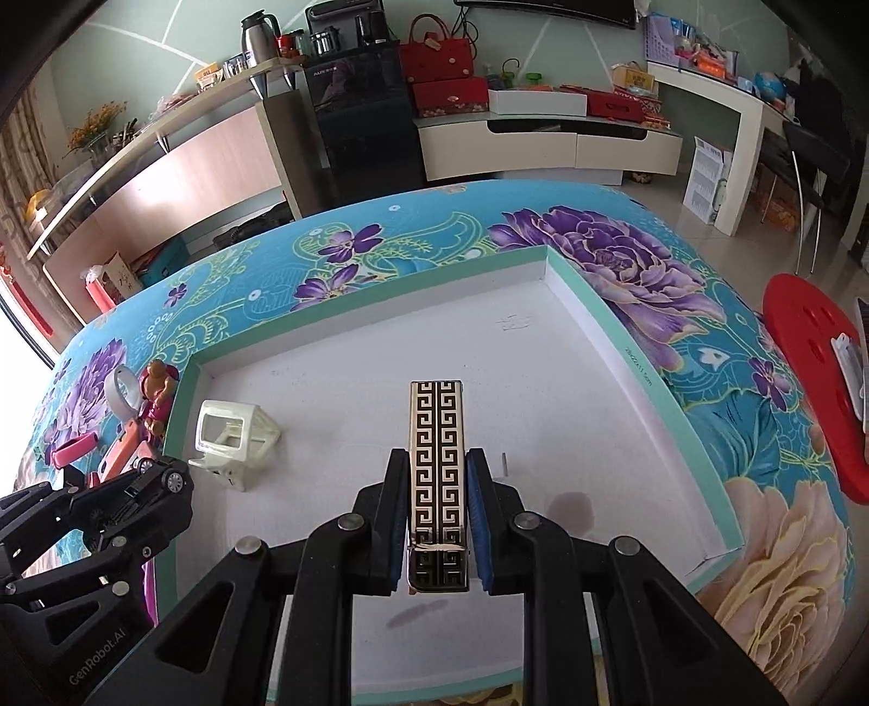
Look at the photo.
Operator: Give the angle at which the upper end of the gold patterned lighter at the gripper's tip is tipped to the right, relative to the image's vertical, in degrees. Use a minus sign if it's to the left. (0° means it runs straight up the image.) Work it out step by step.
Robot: Ends: upper (437, 381); lower (438, 592)
Result: 0
